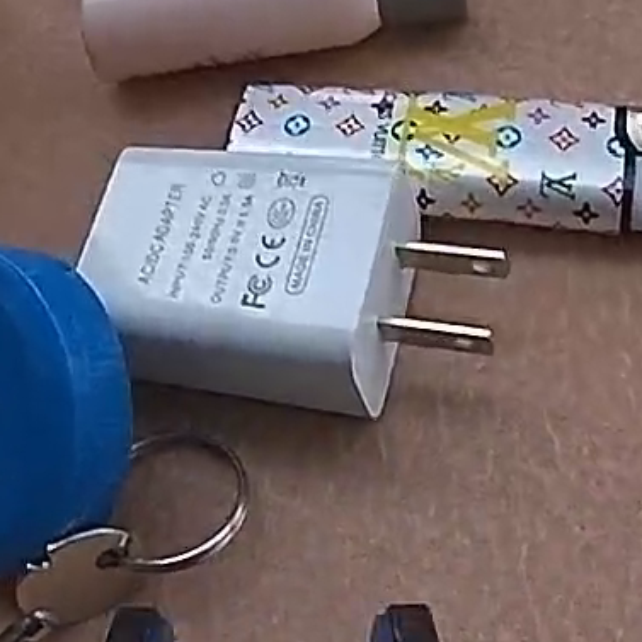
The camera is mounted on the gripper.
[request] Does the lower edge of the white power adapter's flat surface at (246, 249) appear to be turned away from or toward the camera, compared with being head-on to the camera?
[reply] Toward the camera.
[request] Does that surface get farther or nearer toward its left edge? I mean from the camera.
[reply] Farther.
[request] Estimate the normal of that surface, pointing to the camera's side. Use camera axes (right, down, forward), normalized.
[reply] [-0.22, -0.44, -0.87]
